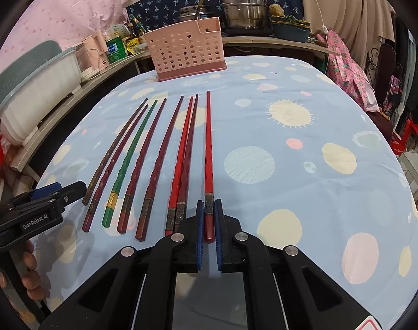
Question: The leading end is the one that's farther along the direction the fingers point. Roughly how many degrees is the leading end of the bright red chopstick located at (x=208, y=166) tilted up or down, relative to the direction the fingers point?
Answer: Up by 35°.

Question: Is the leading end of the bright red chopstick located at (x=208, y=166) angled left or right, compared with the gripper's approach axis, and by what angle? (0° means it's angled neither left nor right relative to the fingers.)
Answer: Left by 1°.

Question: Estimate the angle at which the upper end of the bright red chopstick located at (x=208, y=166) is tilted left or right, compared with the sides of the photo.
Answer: 0°.

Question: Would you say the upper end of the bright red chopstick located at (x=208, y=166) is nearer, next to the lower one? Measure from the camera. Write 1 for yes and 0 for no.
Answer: 0

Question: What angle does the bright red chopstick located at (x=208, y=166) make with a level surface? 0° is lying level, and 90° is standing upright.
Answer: 1°.

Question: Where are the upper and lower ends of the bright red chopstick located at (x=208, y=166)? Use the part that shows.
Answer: (x=208, y=91) and (x=209, y=242)

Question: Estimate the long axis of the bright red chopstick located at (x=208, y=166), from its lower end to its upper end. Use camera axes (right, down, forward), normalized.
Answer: x=-0.01, y=-0.76, z=0.65

